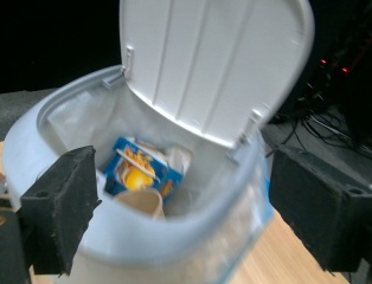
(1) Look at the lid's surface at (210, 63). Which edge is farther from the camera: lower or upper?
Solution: Lower.
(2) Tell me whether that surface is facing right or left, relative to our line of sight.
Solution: Left.
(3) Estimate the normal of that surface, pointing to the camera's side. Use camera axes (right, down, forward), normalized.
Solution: x=-0.55, y=0.48, z=-0.68
